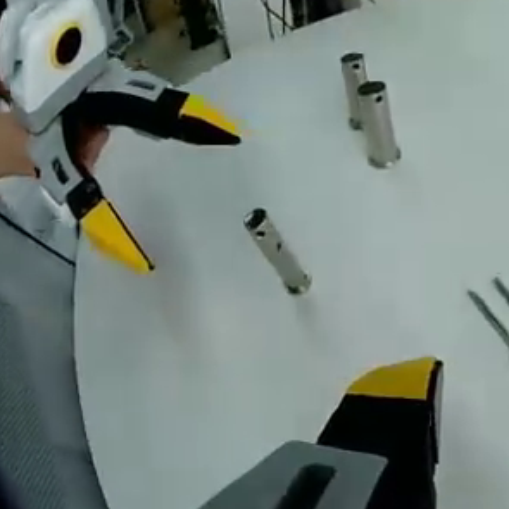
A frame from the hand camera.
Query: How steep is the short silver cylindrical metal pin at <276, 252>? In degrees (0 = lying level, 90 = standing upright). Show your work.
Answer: Ends: upper <250, 211>; lower <305, 291>
Axis, lower to upper (right, down, forward): [-0.46, -0.57, -0.68]
Up: [-0.44, -0.55, -0.71]
Result: 87 degrees.
